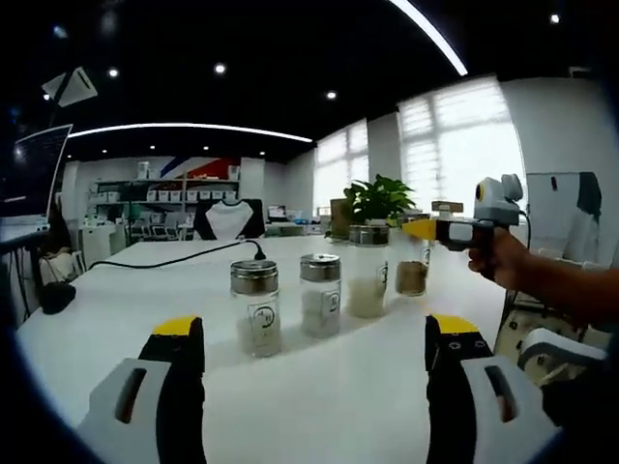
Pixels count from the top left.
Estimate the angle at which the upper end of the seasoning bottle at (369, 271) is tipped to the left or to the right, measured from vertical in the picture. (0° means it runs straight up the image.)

5 degrees to the right

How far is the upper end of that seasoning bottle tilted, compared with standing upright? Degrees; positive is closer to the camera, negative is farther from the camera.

-1

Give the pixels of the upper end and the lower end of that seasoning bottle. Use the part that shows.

(372, 225) and (364, 317)

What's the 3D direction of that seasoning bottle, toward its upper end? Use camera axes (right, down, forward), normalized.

x=0.03, y=-1.00, z=-0.06

